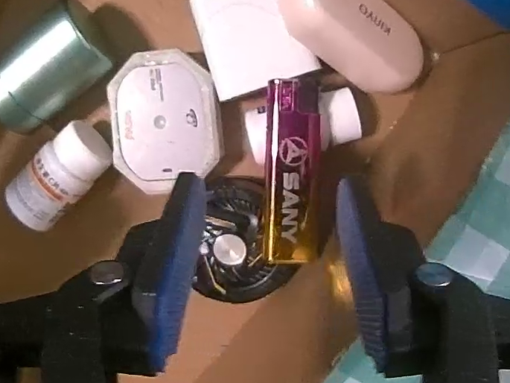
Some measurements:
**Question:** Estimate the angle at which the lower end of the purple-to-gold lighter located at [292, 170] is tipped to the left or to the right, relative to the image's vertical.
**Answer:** Left by 3°.

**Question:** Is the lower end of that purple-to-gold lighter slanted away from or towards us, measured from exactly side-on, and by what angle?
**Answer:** Away by 7°.

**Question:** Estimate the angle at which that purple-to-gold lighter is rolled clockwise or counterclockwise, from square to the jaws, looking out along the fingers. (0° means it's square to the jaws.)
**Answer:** CW by 2°.

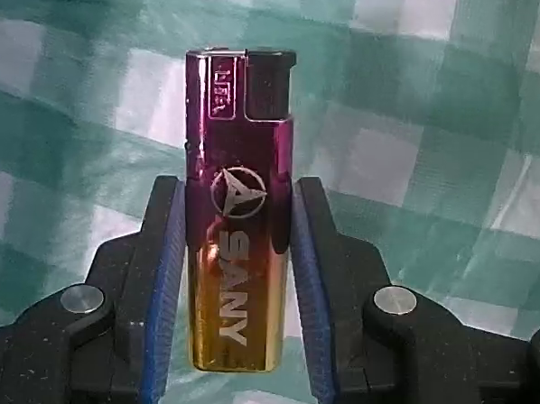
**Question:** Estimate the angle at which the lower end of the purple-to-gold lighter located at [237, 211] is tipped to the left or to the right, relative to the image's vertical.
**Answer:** Left by 2°.

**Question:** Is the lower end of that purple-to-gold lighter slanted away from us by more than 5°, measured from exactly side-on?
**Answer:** Yes.

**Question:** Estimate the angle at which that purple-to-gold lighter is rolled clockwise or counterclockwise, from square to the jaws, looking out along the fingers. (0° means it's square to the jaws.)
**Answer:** CW by 2°.

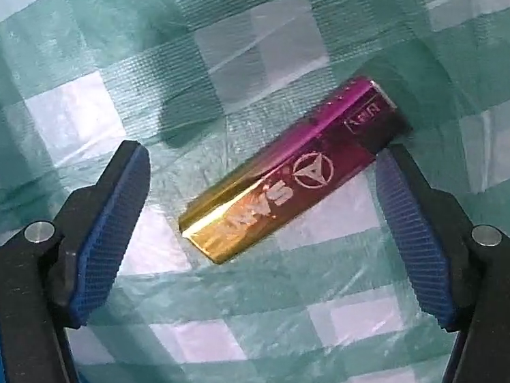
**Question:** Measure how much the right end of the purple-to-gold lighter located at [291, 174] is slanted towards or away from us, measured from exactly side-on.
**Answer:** Towards by 19°.

